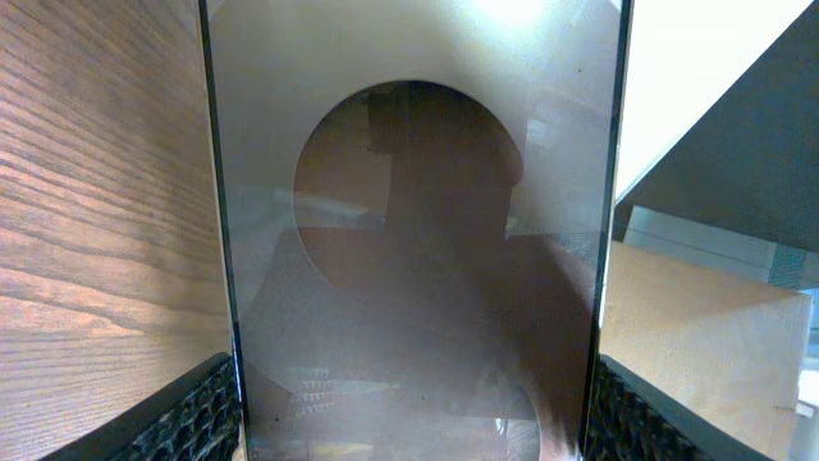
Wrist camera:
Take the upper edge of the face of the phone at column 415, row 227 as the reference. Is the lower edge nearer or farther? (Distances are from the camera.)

farther

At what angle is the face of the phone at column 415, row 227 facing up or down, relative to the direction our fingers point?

up by 13°

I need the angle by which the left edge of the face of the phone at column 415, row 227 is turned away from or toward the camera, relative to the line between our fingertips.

toward the camera by 1°

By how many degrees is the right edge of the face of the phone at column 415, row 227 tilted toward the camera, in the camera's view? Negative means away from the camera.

-1

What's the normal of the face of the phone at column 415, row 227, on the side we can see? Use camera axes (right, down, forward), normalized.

[0.00, 0.22, -0.97]

